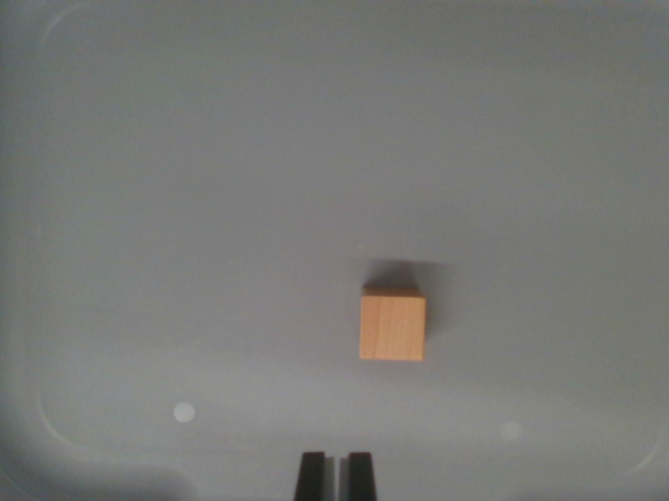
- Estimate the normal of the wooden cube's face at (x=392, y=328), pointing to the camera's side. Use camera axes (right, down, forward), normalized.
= [-0.05, 0.09, -0.99]
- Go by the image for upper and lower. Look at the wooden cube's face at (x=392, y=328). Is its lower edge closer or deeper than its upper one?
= deeper
